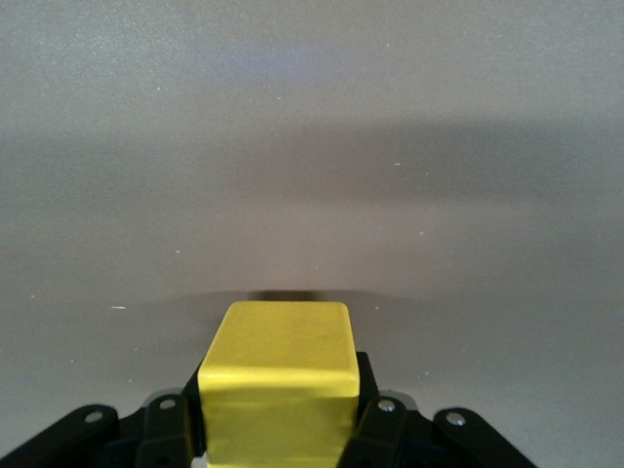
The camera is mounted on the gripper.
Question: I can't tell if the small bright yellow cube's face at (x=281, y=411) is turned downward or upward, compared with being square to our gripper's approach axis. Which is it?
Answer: down

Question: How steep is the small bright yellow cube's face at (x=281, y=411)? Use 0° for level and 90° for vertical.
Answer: 3 degrees

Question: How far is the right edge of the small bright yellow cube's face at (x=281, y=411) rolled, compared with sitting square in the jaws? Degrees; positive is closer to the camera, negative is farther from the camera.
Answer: 0

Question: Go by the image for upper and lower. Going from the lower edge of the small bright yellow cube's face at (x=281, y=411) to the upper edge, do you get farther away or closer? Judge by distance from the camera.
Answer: closer

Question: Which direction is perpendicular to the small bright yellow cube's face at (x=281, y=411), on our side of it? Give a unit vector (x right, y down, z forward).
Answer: [0.01, 0.30, -0.95]

